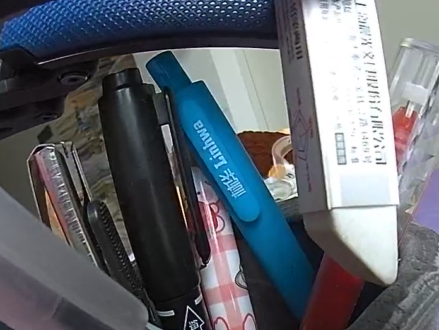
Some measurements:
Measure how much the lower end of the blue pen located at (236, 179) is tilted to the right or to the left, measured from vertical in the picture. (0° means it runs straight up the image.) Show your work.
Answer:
Ends: lower (311, 312); upper (160, 53)
Result: Right by 30 degrees.
